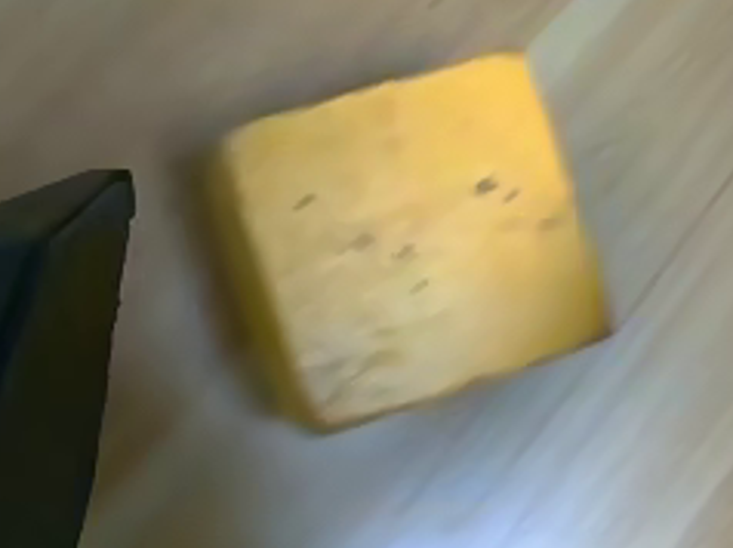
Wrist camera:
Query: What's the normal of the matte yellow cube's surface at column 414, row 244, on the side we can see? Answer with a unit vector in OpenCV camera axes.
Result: (0.20, -0.02, -0.98)
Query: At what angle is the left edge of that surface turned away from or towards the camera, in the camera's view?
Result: 14° towards
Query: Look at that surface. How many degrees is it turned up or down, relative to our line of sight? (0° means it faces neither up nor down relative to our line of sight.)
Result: 3° up
